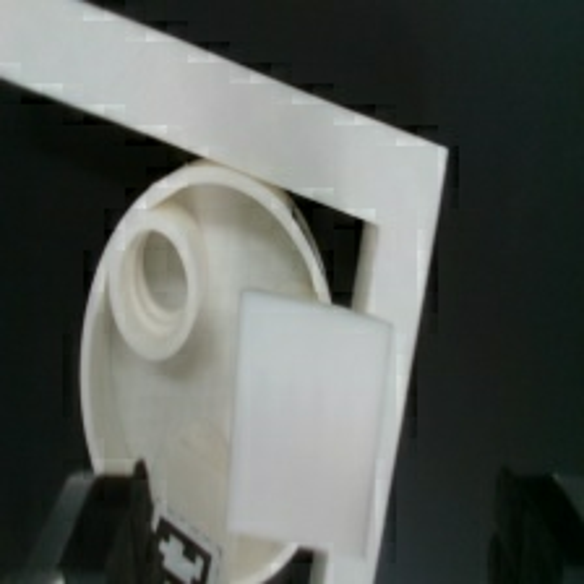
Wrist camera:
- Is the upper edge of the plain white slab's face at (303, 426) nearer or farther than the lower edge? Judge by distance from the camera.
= nearer
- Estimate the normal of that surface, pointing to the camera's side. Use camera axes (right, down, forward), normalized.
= (-0.01, 0.26, -0.96)
